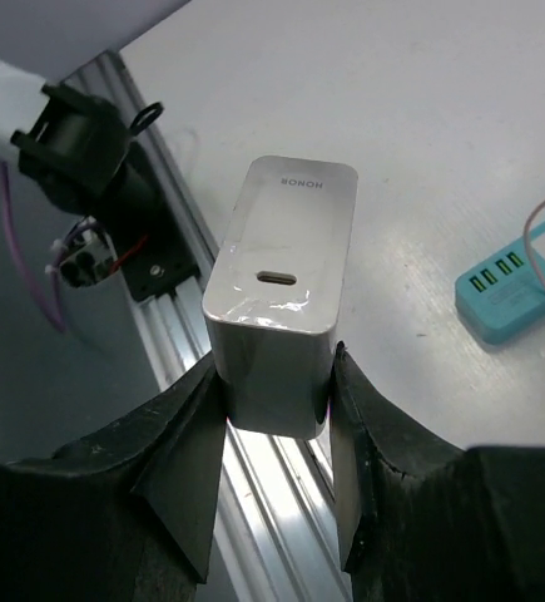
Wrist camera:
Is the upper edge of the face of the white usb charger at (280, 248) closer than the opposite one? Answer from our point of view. no
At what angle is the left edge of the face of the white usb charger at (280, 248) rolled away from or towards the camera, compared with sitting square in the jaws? 0°
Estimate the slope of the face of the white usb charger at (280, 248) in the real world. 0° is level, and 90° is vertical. 21°
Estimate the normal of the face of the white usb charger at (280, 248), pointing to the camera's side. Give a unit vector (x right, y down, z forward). x=-0.05, y=-0.57, z=-0.82
